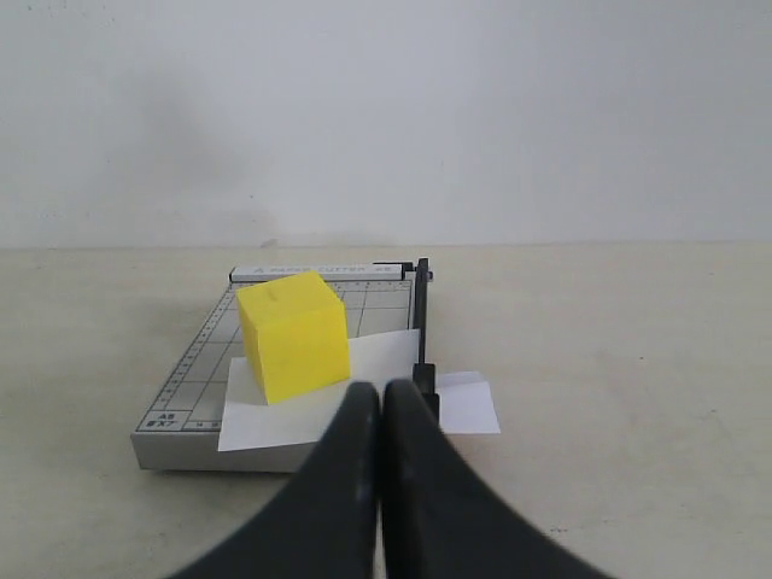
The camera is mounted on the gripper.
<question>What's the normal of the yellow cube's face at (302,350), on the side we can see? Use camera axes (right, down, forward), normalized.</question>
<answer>(0.42, 0.42, -0.81)</answer>
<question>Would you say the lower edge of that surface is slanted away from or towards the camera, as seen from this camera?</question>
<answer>Away from the camera.</answer>
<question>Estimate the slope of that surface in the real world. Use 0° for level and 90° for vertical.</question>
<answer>90°.</answer>
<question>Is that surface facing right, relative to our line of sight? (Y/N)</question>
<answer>Y</answer>
